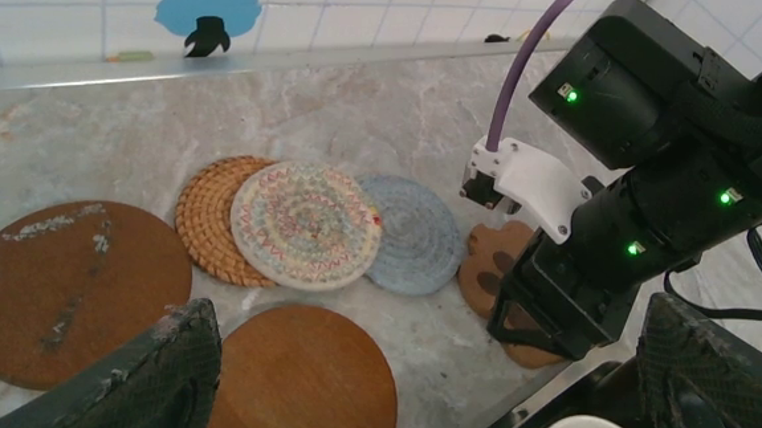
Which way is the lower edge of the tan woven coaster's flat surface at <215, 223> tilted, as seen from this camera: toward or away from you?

toward me

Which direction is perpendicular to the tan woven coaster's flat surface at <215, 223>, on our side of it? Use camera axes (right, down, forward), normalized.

x=0.32, y=-0.57, z=-0.76

